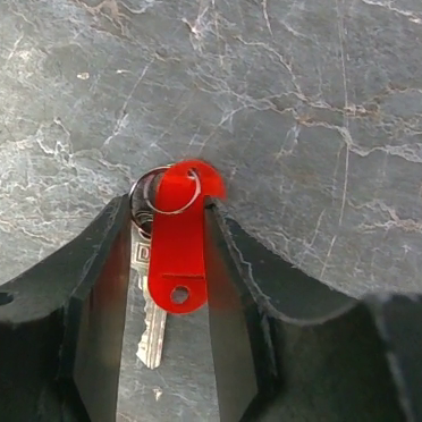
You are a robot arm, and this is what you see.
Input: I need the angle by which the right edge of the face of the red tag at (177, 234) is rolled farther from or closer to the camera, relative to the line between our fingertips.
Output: 1 degree closer
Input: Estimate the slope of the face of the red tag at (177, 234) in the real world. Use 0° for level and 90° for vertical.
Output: 5 degrees
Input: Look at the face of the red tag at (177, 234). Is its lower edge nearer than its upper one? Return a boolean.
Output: false
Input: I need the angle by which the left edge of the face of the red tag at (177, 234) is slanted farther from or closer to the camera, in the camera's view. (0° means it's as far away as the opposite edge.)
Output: 0 degrees
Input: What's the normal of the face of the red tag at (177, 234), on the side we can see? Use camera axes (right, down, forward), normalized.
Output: x=0.06, y=0.13, z=-0.99
